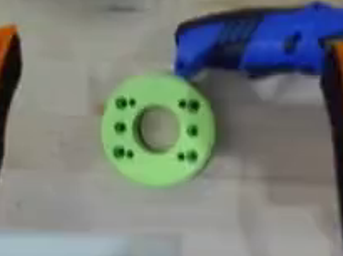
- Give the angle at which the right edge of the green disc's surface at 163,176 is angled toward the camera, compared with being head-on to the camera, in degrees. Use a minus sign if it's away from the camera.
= 12
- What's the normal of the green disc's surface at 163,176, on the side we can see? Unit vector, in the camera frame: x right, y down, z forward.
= x=-0.19, y=0.03, z=-0.98
